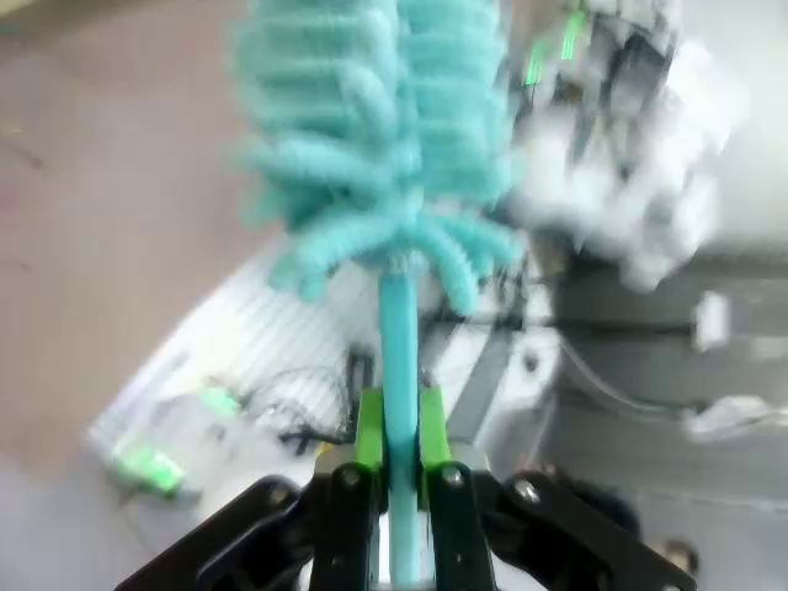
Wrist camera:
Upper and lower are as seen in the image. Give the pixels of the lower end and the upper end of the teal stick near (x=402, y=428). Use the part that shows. (x=407, y=584) and (x=396, y=273)
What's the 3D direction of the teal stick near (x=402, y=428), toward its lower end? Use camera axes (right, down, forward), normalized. [0.04, 0.98, 0.21]
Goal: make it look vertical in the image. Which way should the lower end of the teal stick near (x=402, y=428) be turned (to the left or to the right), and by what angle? turn it 2° left
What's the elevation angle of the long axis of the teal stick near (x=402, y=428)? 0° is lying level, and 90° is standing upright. 4°
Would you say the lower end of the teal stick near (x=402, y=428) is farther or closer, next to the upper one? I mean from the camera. farther
